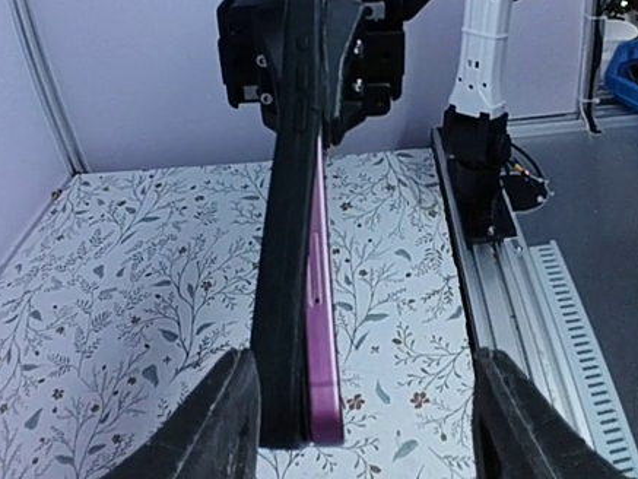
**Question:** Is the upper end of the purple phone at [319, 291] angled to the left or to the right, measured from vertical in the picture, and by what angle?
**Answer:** 2 degrees to the left

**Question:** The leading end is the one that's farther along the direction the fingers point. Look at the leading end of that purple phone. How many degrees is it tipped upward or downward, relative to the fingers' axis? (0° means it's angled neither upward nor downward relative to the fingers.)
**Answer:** 31 degrees upward

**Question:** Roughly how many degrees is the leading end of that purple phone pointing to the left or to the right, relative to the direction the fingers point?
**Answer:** 4 degrees to the left

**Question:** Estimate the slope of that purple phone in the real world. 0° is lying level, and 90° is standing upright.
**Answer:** 28 degrees

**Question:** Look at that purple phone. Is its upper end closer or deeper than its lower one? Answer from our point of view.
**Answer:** Deeper

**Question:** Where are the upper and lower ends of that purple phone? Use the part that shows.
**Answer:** [316, 138] and [326, 445]

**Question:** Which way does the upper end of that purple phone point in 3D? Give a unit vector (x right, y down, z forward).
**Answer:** (-0.02, -0.94, 0.35)

